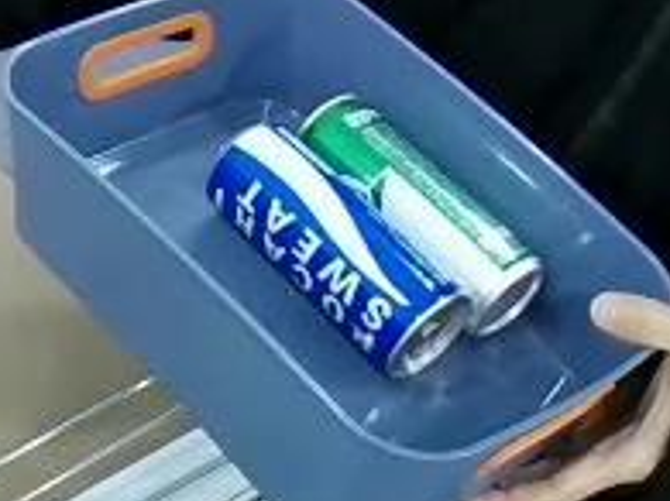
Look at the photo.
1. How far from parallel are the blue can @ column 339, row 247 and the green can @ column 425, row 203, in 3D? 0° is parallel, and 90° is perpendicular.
4°
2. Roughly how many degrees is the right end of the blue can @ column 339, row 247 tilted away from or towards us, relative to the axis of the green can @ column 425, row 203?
Away from us by 4°
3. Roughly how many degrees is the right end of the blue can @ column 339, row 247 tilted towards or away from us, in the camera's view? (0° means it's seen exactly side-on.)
Towards us by 22°
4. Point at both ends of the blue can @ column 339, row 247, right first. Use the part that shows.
column 443, row 353 and column 231, row 146
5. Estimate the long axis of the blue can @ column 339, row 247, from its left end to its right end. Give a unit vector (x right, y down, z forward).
x=0.66, y=0.66, z=-0.37
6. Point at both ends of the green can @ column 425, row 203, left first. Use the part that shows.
column 319, row 106 and column 528, row 303
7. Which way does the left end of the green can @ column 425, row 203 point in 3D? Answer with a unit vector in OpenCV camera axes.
x=-0.64, y=-0.64, z=0.43
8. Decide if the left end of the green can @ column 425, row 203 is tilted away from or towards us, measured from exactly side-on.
Away from us
